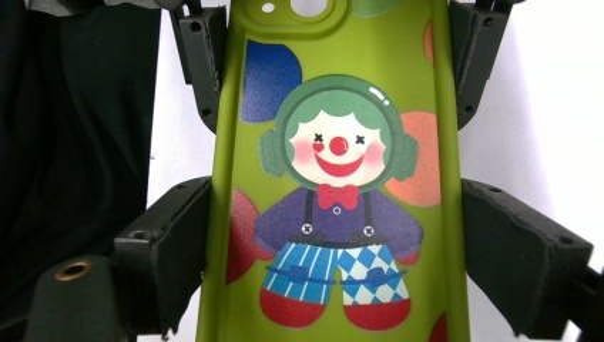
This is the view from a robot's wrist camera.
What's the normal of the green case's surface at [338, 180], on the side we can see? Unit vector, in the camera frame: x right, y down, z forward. (-0.04, -0.14, -0.99)
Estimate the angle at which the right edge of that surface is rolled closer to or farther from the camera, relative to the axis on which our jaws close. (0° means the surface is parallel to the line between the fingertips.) 2 deg closer
